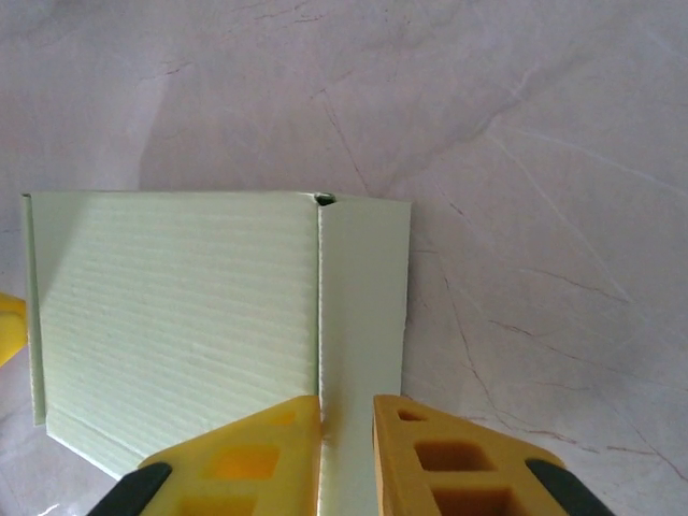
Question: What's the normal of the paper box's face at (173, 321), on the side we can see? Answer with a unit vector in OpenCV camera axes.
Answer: [-0.52, 0.07, -0.85]

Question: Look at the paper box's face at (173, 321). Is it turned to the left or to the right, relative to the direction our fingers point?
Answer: left

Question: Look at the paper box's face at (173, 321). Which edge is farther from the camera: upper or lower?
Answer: lower

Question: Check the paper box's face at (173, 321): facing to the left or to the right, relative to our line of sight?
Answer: left

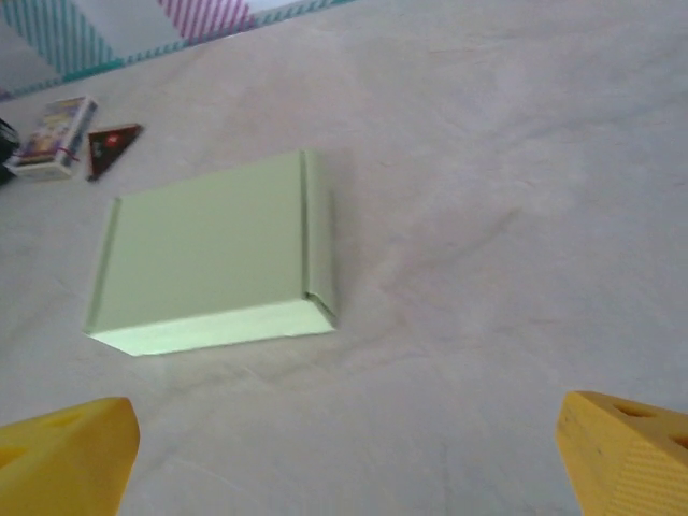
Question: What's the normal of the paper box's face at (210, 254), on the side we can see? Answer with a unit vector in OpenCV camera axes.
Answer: [-0.28, -0.42, -0.86]

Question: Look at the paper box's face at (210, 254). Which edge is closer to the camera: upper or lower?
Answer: lower

